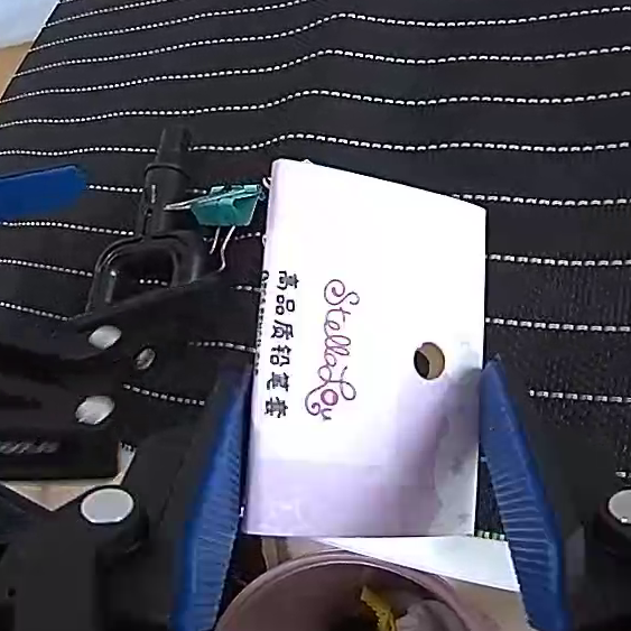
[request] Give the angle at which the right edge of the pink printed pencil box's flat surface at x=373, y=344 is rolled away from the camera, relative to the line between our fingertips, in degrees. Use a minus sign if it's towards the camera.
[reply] 25
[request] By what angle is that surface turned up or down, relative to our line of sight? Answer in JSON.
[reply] {"direction": "up", "degrees": 5}
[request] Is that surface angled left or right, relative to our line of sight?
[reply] Right.
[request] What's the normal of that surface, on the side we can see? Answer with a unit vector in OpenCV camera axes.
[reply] (0.36, -0.11, -0.93)
